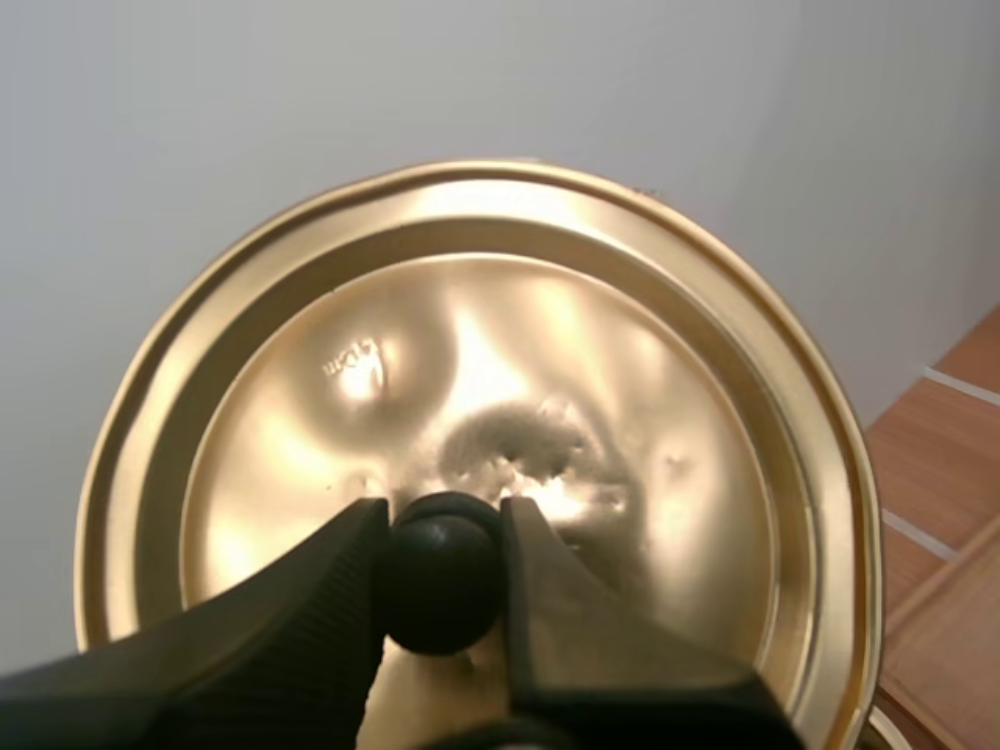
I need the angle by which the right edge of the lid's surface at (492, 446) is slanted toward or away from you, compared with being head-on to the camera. Toward me by 6°.
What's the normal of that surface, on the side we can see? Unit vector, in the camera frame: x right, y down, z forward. [-0.10, -0.08, -0.99]
